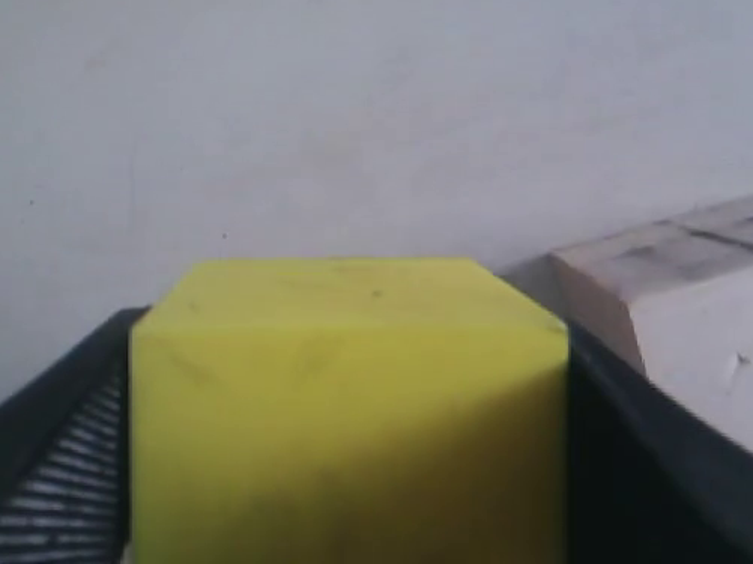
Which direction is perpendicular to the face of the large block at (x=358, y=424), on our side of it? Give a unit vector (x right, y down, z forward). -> x=0.10, y=0.13, z=-0.99
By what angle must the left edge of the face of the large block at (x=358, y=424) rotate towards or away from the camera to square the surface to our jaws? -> Turn it away from the camera by 3 degrees.
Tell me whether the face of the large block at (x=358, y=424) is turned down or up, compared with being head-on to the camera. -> Down.
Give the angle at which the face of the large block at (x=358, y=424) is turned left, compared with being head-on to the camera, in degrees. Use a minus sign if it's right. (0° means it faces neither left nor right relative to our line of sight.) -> -5
